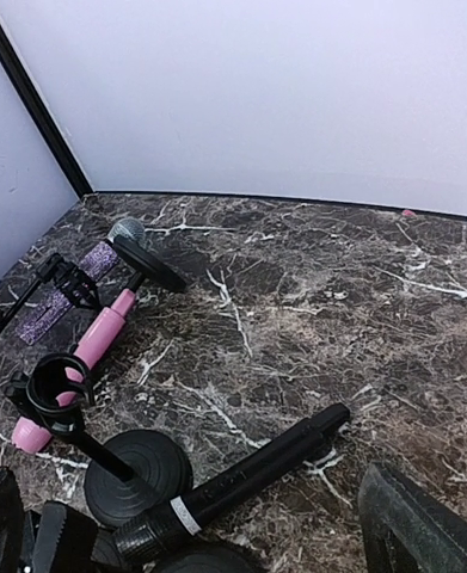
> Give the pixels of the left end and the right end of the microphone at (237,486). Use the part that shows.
(119,552) and (347,408)
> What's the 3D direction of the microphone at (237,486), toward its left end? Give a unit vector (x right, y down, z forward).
x=-0.82, y=0.47, z=-0.32
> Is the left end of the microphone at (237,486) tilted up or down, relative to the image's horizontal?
down
